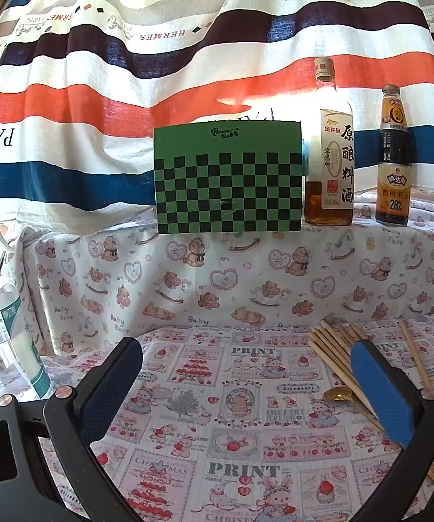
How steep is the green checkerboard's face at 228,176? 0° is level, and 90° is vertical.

86°

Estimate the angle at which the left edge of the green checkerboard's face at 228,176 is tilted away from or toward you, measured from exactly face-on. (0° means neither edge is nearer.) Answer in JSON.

{"direction": "away", "degrees": 4}

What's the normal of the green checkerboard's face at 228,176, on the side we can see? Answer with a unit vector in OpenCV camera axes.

[-0.11, 0.34, -0.93]

